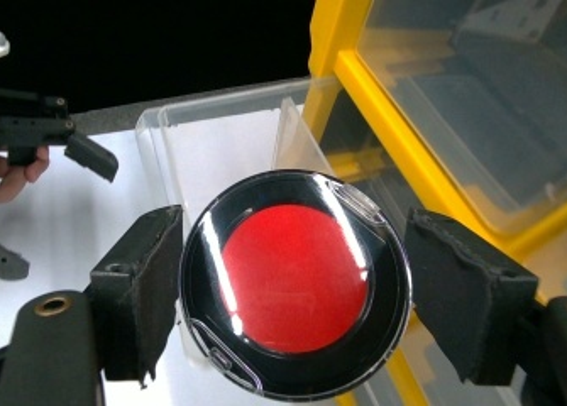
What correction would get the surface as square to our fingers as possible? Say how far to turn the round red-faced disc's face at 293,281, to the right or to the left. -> turn it 1 deg right
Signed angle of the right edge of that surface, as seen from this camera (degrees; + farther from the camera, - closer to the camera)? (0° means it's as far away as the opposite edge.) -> 5
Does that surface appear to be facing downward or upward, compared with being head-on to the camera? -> up
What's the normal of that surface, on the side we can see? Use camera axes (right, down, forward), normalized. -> [0.06, -0.37, -0.93]
